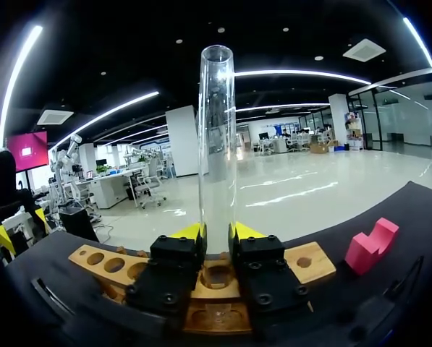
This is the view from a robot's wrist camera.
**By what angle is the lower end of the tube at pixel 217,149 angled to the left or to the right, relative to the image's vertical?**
Left by 1 deg.

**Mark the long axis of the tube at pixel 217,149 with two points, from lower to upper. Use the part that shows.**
217,253 and 219,45

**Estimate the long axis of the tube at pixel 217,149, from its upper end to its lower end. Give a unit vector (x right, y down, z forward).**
x=-0.01, y=1.00, z=0.06

